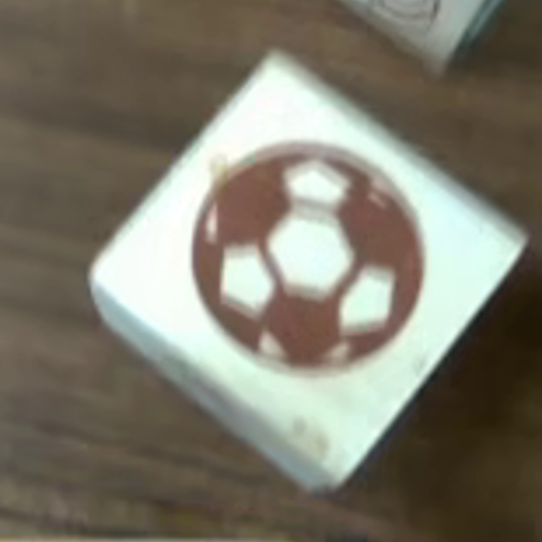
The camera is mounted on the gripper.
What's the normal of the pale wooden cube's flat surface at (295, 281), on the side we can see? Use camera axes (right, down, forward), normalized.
(0.05, -0.20, -0.98)
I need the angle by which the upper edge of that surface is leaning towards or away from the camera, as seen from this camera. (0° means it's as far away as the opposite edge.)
away by 11°
